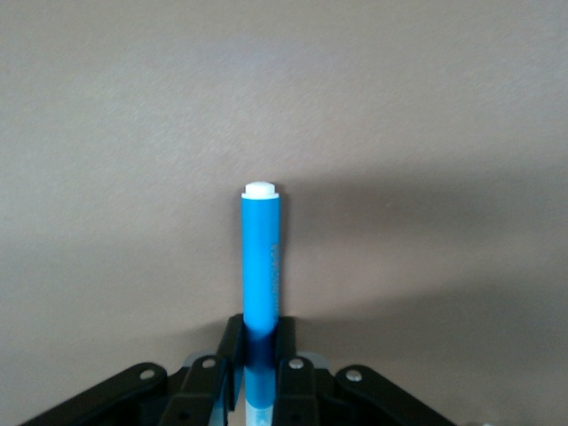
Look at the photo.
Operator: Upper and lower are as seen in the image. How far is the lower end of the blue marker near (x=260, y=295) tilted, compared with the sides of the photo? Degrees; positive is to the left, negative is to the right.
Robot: 0
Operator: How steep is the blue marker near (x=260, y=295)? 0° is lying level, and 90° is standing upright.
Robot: 2 degrees
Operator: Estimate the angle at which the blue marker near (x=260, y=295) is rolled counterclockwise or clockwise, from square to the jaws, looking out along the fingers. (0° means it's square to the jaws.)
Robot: CW by 2 degrees
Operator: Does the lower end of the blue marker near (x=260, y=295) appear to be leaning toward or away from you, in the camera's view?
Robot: away
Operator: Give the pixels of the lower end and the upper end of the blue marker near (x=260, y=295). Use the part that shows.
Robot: (x=259, y=425) and (x=261, y=182)
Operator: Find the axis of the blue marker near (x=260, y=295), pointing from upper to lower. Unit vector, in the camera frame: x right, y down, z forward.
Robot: x=-0.02, y=0.99, z=0.17
